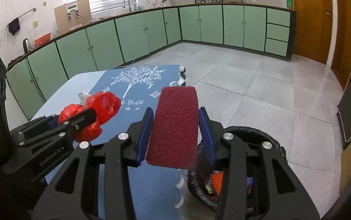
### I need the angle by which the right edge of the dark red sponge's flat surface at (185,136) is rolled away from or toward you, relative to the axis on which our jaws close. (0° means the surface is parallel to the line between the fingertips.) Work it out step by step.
Normal (right, down, forward): x=0.03, y=-0.51, z=-0.86
Line between the fingertips: x=1.00, y=0.00, z=0.00
Result: 2° away

